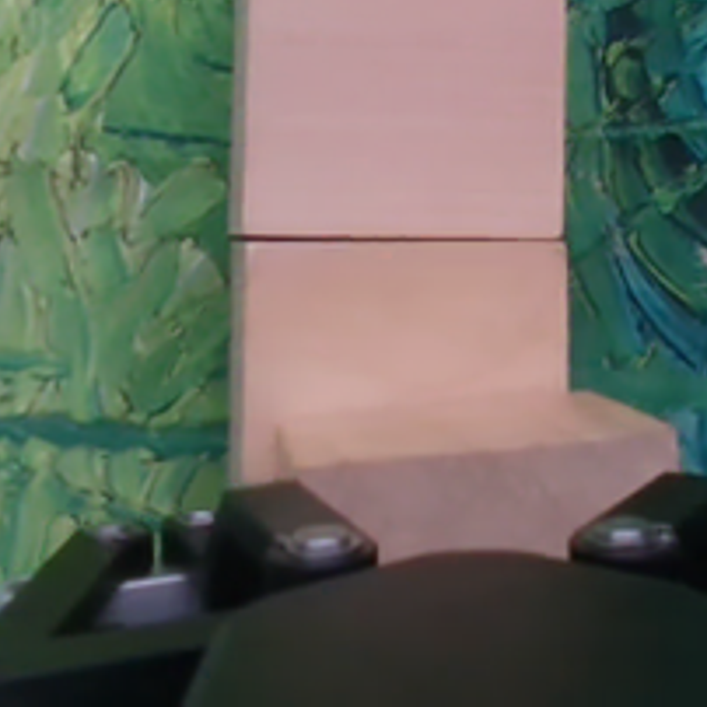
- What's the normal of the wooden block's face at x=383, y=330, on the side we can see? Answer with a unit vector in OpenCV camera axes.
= x=0.11, y=0.10, z=-0.99
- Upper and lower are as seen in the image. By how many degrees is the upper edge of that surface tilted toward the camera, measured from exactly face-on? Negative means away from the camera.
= 5
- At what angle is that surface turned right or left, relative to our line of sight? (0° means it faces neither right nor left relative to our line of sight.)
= 7° right
